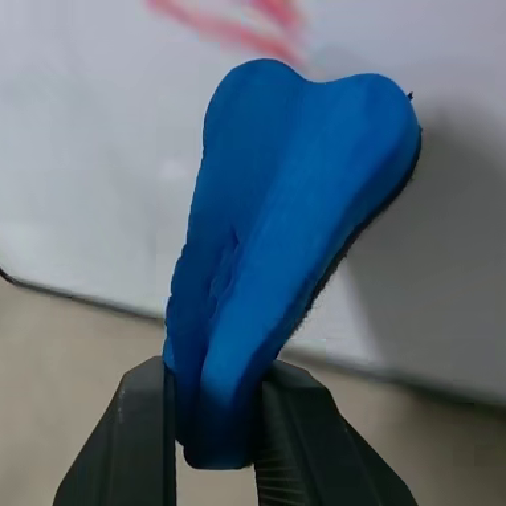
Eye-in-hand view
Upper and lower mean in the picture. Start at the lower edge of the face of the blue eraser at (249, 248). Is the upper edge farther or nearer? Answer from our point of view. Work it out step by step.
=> Normal (right, down, forward): (-0.19, -0.14, -0.97)
Result: farther
